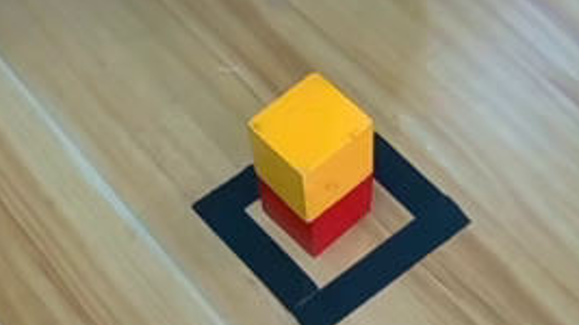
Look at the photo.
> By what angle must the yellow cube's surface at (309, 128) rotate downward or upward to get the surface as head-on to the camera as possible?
turn it down by 37°
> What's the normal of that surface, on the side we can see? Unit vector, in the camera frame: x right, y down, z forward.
(-0.08, -0.57, -0.82)
